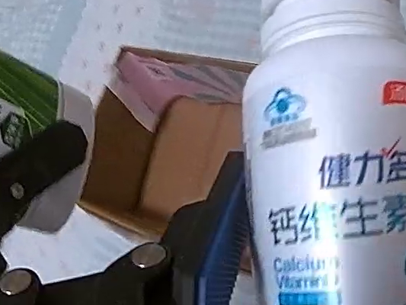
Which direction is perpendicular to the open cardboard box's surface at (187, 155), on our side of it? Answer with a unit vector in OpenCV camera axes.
[-0.49, -0.22, -0.85]

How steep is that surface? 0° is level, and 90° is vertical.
2 degrees

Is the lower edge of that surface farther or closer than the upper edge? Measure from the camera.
closer

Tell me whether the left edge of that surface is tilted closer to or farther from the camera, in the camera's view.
farther

